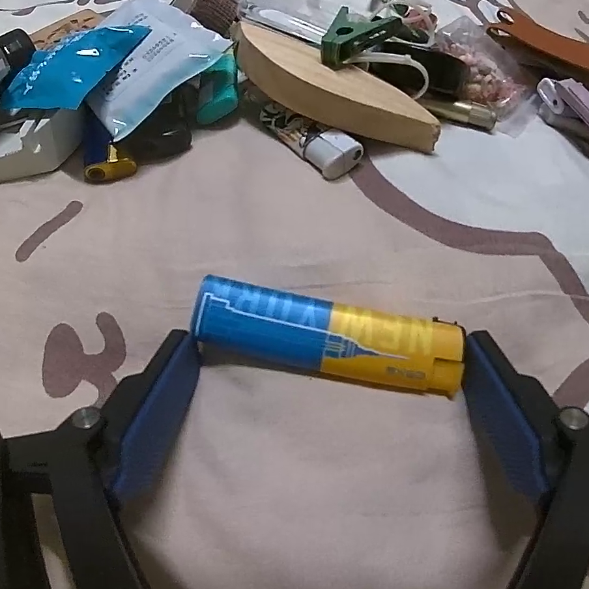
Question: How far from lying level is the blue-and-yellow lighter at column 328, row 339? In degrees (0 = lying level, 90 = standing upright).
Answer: 1°

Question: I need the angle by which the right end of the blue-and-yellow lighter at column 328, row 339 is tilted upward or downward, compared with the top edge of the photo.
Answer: down by 13°

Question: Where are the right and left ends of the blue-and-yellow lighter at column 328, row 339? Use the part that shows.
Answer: column 463, row 366 and column 195, row 303

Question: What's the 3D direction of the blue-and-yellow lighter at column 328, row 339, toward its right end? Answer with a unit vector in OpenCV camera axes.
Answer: [0.97, 0.24, -0.09]

